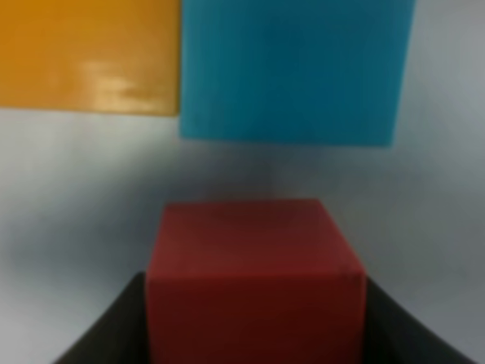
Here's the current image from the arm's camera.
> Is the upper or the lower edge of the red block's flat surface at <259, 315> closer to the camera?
the upper edge
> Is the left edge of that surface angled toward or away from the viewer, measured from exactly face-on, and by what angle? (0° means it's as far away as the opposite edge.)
toward the viewer by 8°
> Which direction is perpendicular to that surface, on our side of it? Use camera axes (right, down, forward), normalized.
[0.09, 0.23, -0.97]
